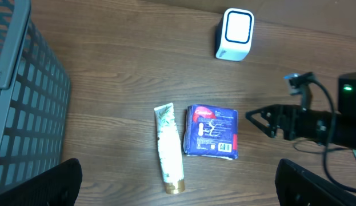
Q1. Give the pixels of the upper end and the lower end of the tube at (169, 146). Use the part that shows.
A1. (162, 104) and (176, 193)

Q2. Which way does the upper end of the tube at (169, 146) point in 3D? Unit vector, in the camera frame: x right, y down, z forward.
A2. [-0.15, -0.98, 0.15]

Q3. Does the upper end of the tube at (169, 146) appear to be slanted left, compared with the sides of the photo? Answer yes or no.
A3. Yes

